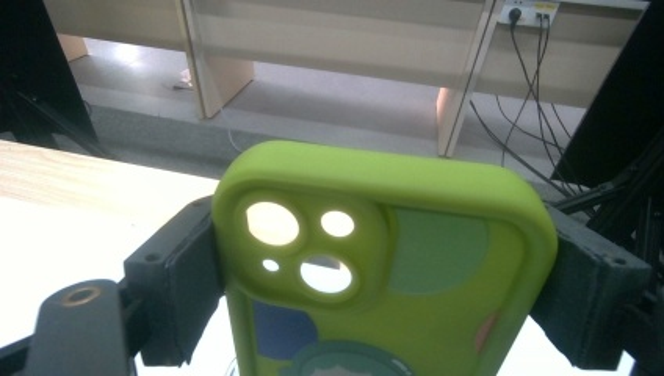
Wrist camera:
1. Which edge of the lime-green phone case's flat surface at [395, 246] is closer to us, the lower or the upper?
upper
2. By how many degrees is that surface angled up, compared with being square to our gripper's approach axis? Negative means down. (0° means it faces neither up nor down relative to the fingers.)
-6
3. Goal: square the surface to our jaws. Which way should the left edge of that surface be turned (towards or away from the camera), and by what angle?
turn it towards the camera by 8°
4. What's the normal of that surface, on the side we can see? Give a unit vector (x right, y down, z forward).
x=-0.13, y=0.41, z=-0.90
